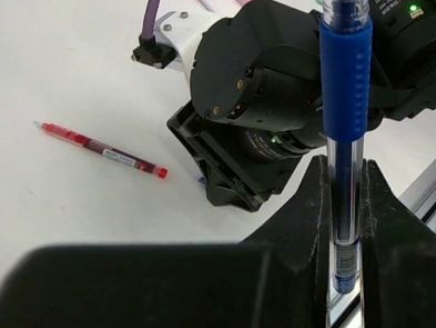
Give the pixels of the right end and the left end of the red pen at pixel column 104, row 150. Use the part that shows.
column 166, row 174 and column 34, row 122
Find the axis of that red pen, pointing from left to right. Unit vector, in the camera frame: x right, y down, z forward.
x=0.91, y=0.39, z=-0.10
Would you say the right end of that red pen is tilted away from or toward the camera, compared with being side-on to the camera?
Toward.
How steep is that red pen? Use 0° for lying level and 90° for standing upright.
1°.
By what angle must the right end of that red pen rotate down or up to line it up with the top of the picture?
Turn it 22° up.
